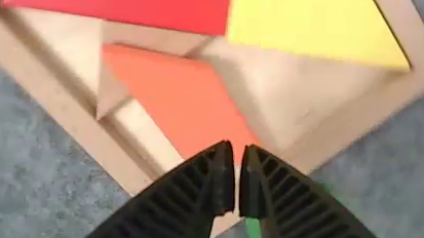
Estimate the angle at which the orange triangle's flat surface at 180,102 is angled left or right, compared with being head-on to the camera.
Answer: 4 degrees right
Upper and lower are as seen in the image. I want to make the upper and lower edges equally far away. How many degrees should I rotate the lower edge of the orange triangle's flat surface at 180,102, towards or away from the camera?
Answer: turn it 21 degrees towards the camera
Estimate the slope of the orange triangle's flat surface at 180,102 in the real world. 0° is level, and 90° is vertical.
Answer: 3 degrees
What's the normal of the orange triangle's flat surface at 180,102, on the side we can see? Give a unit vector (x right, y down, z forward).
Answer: (0.13, 0.39, -0.91)
